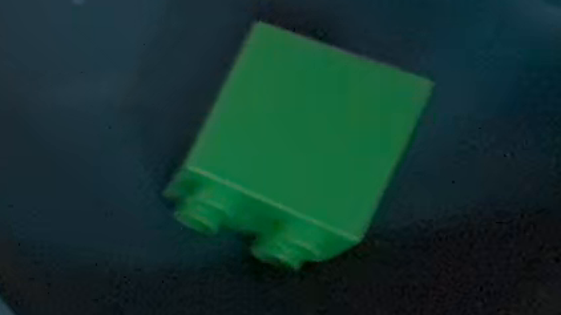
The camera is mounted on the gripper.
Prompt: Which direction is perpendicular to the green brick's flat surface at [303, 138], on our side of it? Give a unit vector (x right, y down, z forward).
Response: [0.24, -0.27, -0.93]

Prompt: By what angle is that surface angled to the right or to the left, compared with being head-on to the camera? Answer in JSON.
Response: {"direction": "right", "degrees": 15}

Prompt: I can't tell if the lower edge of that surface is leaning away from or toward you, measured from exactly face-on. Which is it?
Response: Toward.

